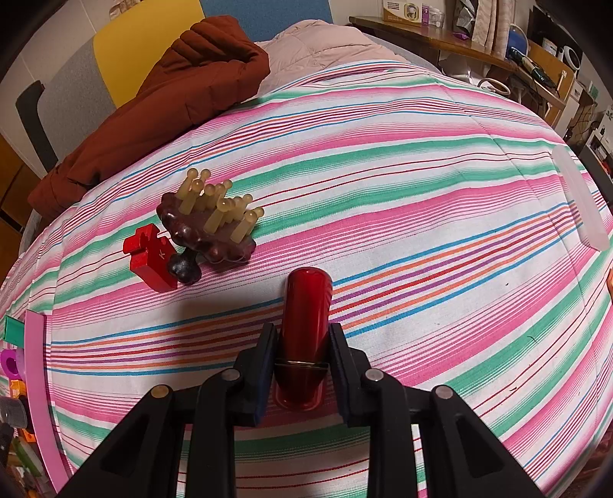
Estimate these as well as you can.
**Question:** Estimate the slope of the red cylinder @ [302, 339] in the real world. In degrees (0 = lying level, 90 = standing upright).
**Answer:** 0°

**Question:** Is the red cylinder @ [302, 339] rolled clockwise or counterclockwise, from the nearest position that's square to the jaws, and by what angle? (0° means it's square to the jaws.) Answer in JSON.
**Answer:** {"direction": "CW", "degrees": 6}

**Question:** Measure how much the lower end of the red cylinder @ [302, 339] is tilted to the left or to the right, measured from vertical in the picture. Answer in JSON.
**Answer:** {"direction": "left", "degrees": 5}

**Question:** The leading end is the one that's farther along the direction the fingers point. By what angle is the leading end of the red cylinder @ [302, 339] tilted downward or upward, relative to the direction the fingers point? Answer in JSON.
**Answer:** {"direction": "up", "degrees": 54}

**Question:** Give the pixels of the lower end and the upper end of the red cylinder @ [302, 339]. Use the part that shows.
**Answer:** [295, 410] and [308, 267]

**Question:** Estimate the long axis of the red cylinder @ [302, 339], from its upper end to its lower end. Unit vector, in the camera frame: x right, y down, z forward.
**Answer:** x=-0.08, y=0.90, z=-0.44

